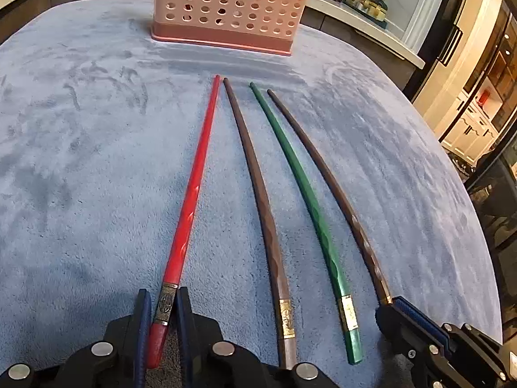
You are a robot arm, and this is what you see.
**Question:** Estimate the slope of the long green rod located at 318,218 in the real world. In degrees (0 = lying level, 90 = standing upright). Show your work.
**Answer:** Ends: upper 250,83; lower 356,363
Axis, lower to upper (right, down, forward): (-0.27, -0.81, 0.52)
Up: (0.34, -0.58, -0.74)
Result: 0 deg

